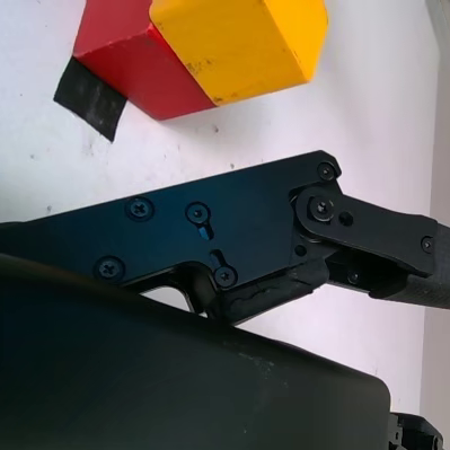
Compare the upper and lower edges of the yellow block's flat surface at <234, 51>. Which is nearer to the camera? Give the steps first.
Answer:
Normal (right, down, forward): [-0.22, 0.86, -0.45]
Result: the upper edge
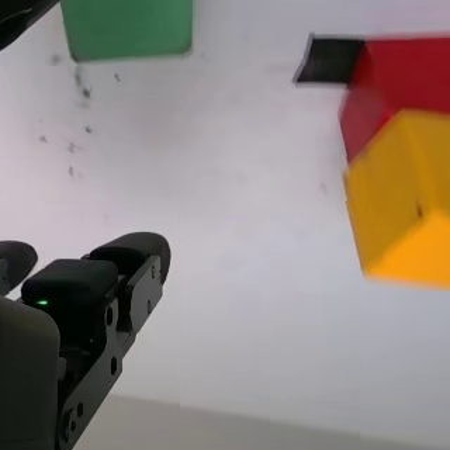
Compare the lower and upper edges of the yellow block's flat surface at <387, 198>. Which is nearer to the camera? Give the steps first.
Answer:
Normal (right, down, forward): [-0.97, -0.13, -0.23]
Result: the lower edge
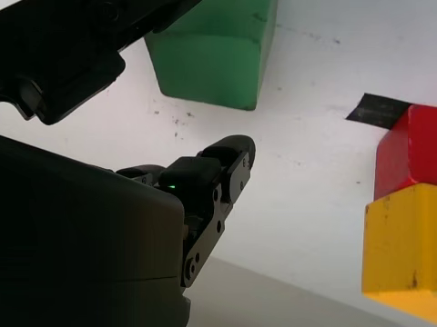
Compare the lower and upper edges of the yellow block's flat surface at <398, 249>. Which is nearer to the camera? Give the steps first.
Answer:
Normal (right, down, forward): [-0.96, -0.29, -0.05]
Result: the lower edge
